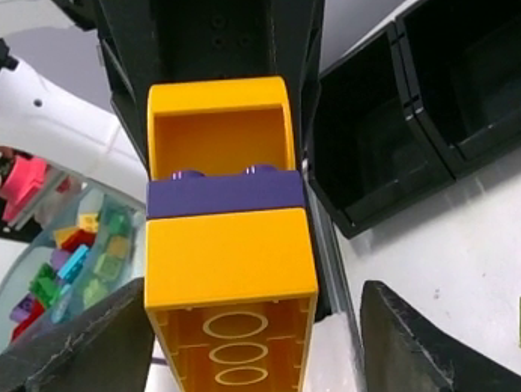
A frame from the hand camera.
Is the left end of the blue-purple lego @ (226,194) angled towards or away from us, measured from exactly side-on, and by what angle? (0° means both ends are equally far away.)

Towards by 2 degrees.

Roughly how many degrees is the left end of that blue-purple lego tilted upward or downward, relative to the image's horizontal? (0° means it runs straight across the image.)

Down by 5 degrees.

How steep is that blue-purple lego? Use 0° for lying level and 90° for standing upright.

46 degrees.

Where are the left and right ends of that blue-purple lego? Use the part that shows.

(146,201) and (303,186)

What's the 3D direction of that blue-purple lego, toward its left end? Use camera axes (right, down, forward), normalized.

(-0.99, 0.10, -0.09)

